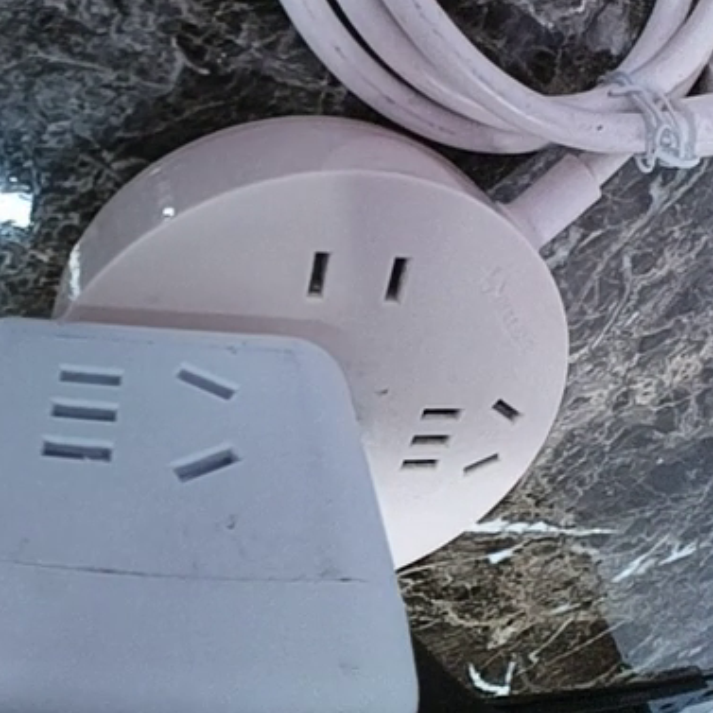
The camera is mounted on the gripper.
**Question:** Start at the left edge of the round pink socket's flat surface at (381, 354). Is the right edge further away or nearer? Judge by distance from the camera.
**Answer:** further away

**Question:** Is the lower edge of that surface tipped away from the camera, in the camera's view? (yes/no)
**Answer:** yes

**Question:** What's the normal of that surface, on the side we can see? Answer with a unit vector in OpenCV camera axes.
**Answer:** (0.24, 0.57, -0.78)

